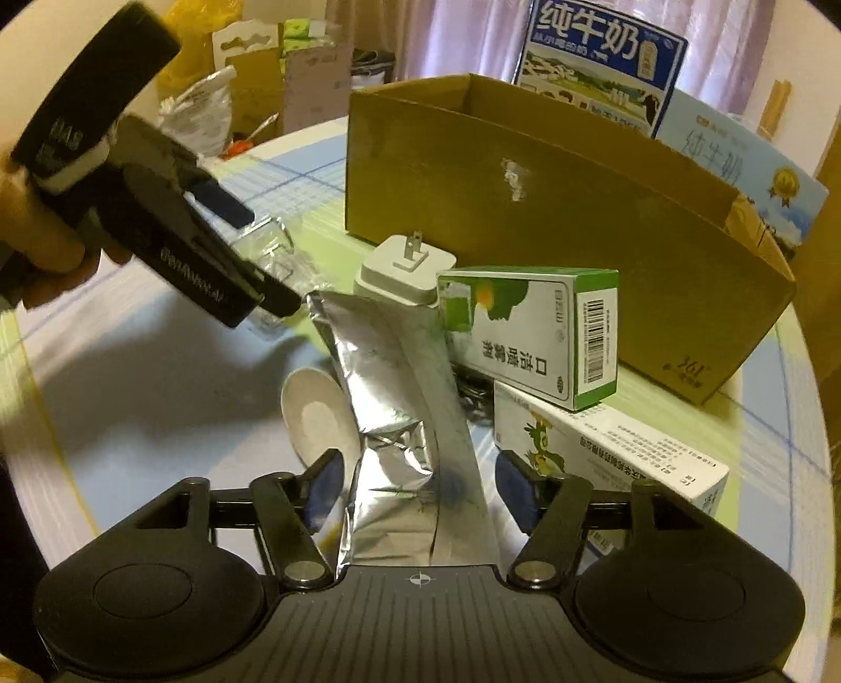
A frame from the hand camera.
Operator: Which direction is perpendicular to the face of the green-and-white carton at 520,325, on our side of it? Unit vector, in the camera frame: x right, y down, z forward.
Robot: [-0.90, 0.17, -0.41]
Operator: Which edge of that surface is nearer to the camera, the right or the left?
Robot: Right.
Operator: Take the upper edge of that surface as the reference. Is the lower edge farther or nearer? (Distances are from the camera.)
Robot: Farther.
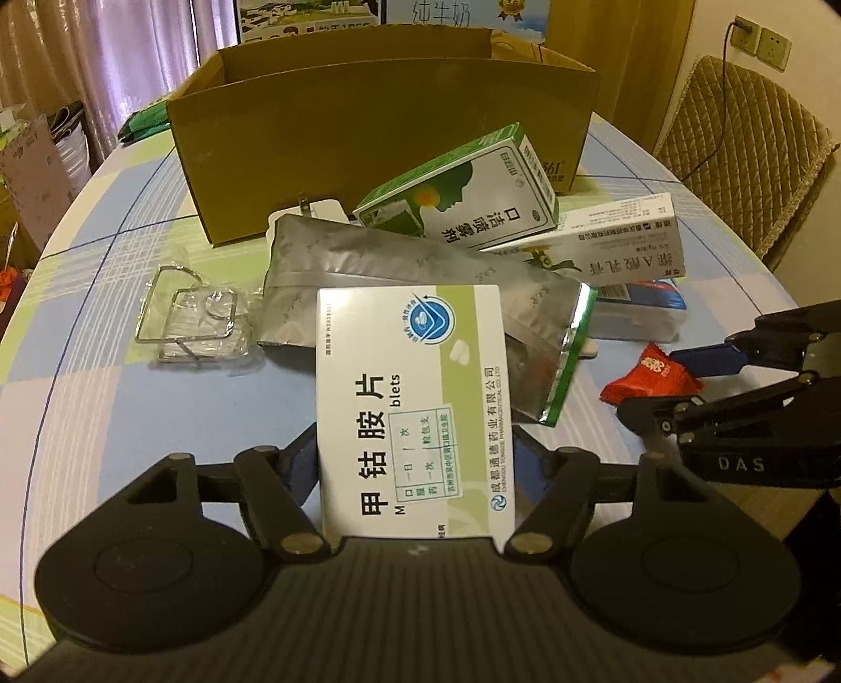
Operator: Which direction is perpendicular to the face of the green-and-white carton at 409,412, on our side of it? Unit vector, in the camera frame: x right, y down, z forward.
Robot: [0.08, -0.24, -0.97]
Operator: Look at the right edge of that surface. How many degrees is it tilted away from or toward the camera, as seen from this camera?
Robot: 3° away.
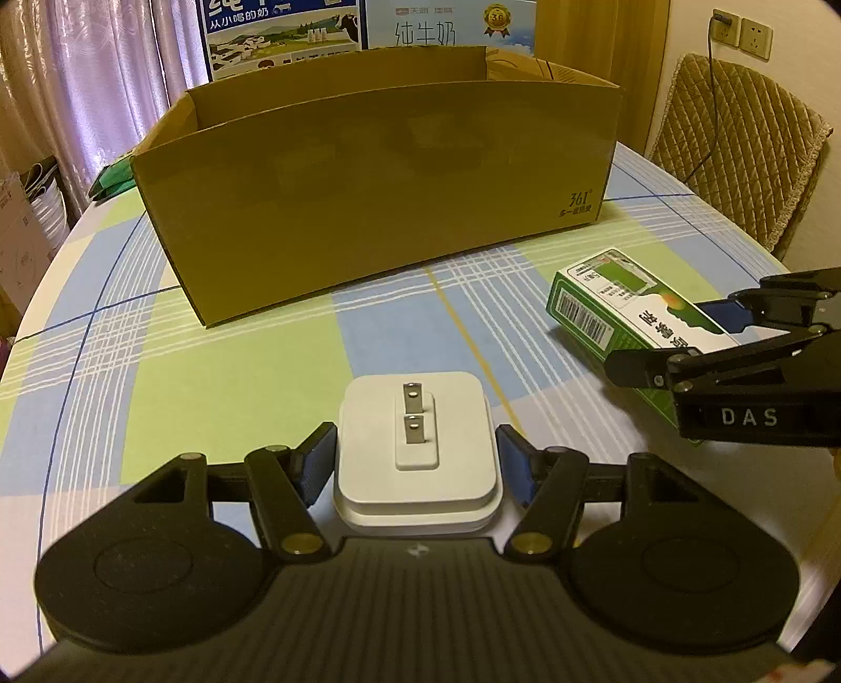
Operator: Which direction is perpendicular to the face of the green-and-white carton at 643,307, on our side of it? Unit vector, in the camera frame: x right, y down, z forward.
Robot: [-0.01, -0.68, -0.73]
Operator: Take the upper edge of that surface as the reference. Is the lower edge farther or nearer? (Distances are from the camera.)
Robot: Nearer.
